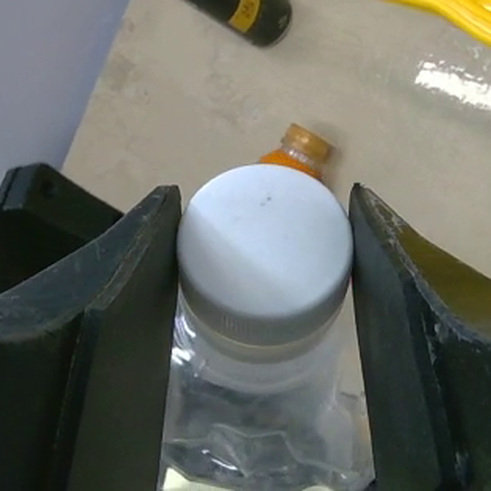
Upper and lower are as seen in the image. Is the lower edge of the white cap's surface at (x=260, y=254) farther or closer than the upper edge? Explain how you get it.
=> Normal (right, down, forward): x=0.02, y=-0.42, z=-0.91
Result: closer
